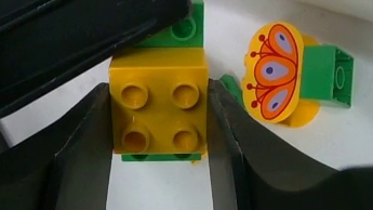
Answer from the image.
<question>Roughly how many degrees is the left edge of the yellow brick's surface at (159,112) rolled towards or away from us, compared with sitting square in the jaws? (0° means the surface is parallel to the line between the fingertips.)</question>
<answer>1° towards</answer>
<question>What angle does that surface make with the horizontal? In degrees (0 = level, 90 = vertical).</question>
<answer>50°</answer>
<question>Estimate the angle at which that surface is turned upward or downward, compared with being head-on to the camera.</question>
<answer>20° down</answer>
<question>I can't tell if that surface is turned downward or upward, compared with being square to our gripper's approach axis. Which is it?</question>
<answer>up</answer>
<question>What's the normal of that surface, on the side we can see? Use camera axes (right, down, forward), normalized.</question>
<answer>x=0.04, y=0.33, z=-0.94</answer>
